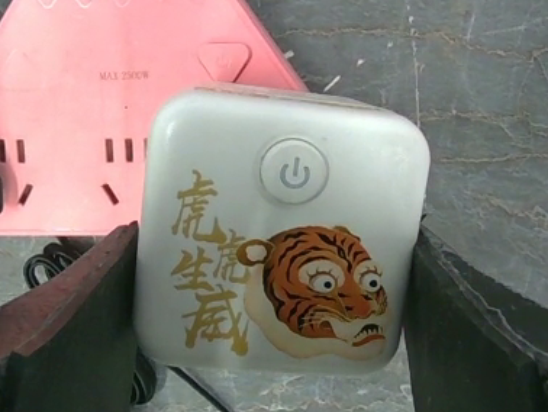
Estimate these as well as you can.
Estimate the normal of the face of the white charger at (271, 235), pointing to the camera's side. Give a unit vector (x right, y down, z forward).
[0.03, 0.13, -0.99]

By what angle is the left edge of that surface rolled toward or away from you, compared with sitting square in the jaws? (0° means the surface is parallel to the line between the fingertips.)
Toward by 3 deg

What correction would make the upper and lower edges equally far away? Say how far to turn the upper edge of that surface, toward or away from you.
Turn it away from me by 10 deg

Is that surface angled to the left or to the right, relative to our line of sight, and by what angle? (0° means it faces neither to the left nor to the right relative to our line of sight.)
Right by 2 deg

